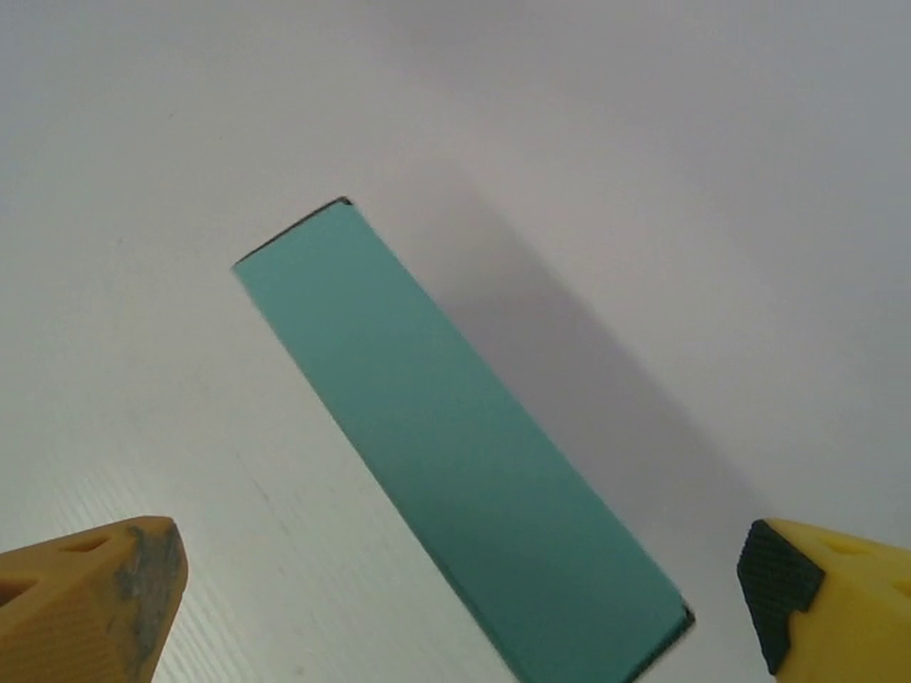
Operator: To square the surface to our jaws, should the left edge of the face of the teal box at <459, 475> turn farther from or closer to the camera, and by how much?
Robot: 0°.
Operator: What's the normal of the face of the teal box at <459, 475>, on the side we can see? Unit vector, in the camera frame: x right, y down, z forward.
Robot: x=-0.01, y=-0.35, z=-0.94
